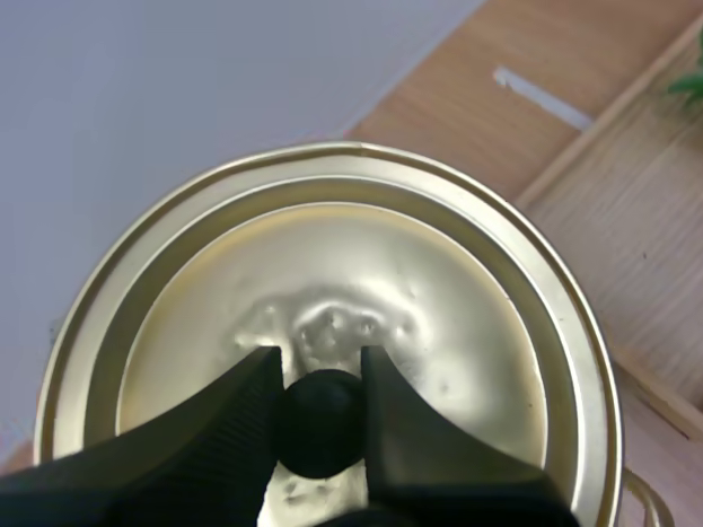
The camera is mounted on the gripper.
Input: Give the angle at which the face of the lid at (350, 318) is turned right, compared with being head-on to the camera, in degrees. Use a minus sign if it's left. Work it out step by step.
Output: Normal (right, down, forward): [-0.11, -0.20, -0.97]
Result: -7
